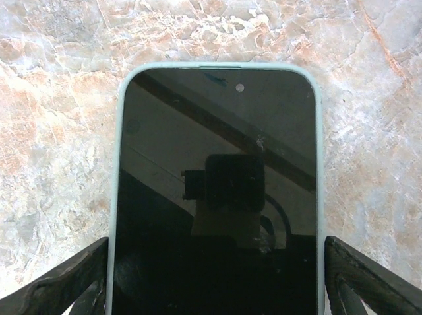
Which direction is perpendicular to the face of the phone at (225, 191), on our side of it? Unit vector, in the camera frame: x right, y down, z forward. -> (0.00, -0.12, -0.99)
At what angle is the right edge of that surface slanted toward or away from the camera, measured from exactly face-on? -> 3° away from the camera
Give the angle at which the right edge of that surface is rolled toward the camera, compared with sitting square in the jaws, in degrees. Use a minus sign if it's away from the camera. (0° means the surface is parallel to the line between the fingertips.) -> -1
